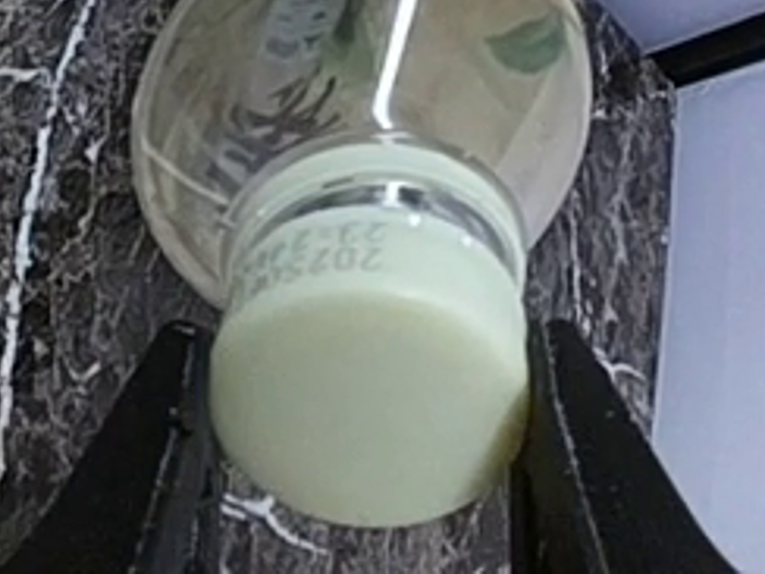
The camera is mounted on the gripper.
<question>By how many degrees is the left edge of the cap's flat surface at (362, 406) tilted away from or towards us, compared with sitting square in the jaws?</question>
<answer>away from us by 5°</answer>
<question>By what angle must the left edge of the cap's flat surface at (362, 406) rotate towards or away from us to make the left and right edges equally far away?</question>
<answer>turn it towards us by 7°</answer>
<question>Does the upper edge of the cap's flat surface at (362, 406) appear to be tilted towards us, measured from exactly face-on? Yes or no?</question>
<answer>yes</answer>
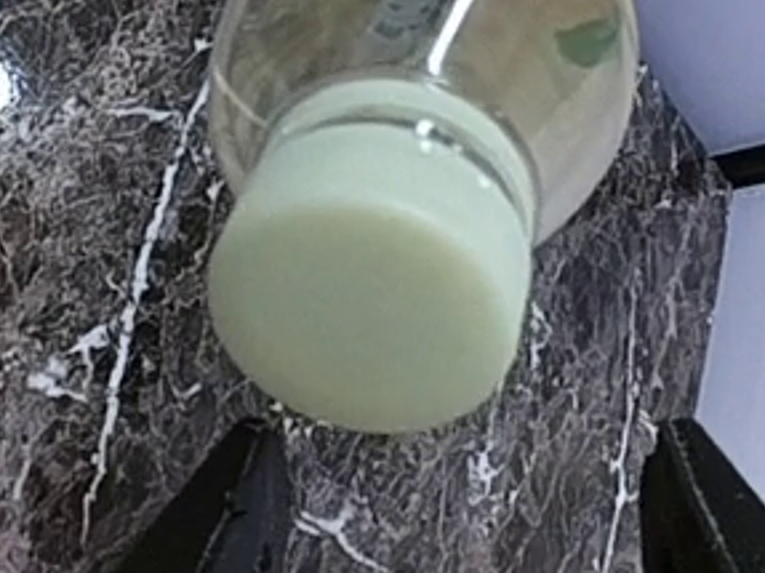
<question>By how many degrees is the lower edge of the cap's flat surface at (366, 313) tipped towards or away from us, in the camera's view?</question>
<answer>away from us by 37°</answer>
